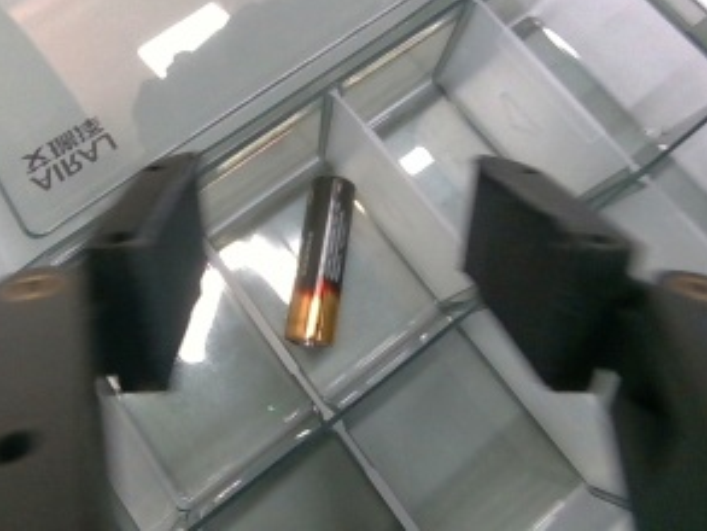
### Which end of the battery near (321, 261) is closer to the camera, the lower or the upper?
The lower end

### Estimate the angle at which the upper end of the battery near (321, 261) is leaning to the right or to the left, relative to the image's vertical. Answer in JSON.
{"direction": "right", "degrees": 8}

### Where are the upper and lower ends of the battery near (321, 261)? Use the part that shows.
(333, 176) and (308, 346)

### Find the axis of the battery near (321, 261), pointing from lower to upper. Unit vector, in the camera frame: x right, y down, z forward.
[0.12, -0.95, 0.30]

